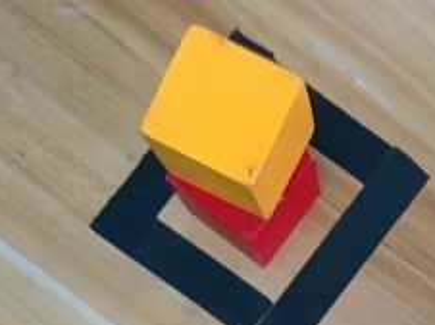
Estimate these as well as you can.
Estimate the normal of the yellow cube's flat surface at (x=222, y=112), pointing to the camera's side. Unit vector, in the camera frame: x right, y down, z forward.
[-0.20, -0.32, -0.93]

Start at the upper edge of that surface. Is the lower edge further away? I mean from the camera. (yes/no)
No

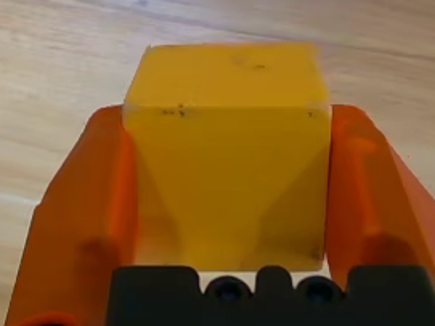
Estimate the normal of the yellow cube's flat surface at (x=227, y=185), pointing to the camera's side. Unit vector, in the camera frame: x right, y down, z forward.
[-0.02, 0.51, -0.86]

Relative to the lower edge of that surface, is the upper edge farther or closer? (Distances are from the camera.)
Closer

